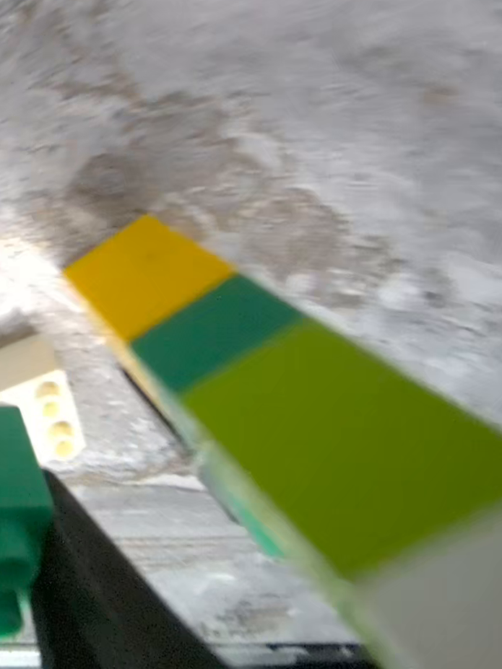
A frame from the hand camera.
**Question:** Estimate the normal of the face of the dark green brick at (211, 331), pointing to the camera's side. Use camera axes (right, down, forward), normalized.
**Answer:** [-0.21, -0.63, -0.75]

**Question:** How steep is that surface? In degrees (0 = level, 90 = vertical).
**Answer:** 90°

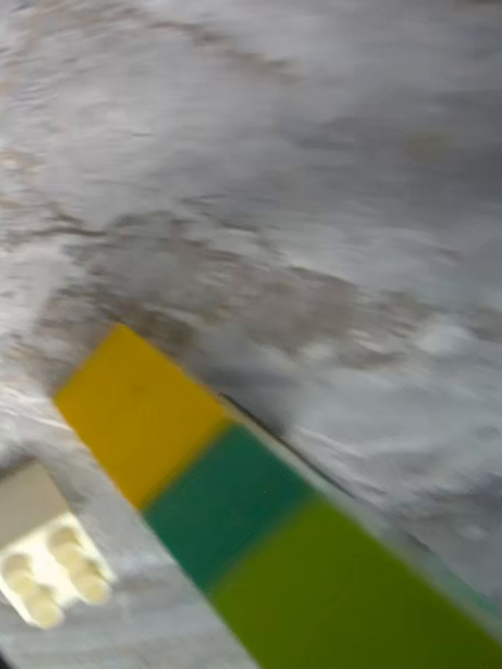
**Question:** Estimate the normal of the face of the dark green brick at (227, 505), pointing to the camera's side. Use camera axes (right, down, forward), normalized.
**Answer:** [-0.41, -0.41, -0.81]

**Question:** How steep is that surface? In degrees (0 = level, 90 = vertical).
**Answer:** 89°

